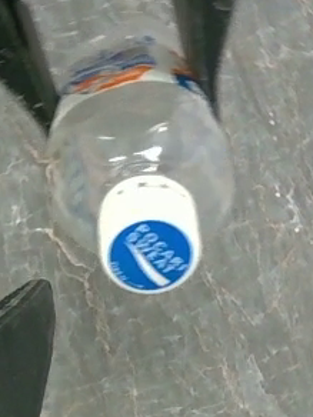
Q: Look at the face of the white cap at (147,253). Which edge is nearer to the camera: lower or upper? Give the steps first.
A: Normal (right, down, forward): [0.05, 0.31, -0.95]
Result: upper
